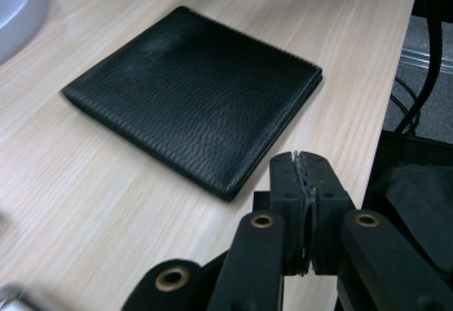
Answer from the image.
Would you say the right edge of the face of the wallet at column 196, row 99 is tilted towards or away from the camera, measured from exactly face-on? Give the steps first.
Normal (right, down, forward): (-0.13, -0.52, -0.84)
Result: Towards the camera.

